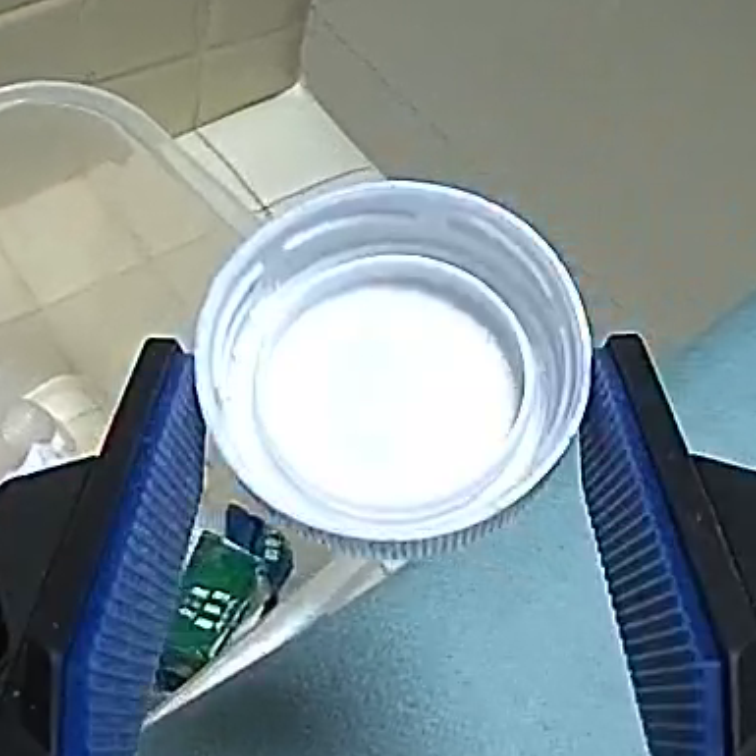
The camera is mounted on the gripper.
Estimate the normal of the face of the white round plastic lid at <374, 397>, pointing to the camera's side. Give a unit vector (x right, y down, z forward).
(0.09, -0.37, -0.92)
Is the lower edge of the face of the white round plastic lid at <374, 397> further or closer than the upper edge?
Closer
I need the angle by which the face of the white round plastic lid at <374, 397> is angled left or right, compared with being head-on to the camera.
Right by 5°
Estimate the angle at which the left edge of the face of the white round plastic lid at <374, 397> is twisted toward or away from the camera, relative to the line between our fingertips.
Toward by 5°
